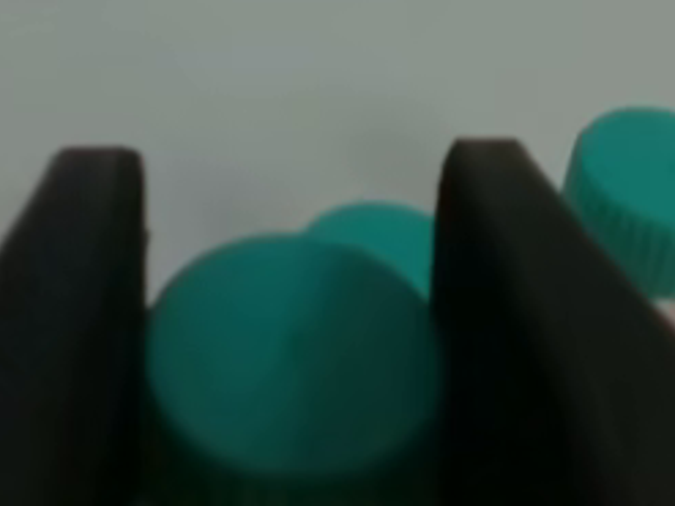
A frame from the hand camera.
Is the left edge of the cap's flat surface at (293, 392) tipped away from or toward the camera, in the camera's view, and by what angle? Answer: toward the camera by 7°
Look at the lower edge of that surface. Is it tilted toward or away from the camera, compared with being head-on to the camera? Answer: toward the camera
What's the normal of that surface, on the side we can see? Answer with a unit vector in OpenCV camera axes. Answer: x=0.12, y=-0.66, z=-0.74
